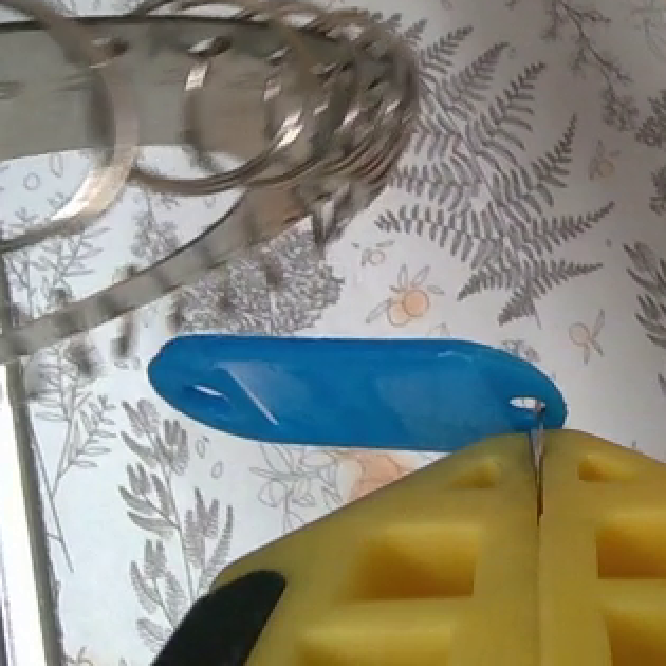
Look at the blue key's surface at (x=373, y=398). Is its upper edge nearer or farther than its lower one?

nearer

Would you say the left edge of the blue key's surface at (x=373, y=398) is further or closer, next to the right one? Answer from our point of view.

further

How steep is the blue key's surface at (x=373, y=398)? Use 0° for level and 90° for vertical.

60 degrees

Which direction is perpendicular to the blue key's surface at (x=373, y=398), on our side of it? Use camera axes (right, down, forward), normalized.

[-0.33, 0.72, -0.61]

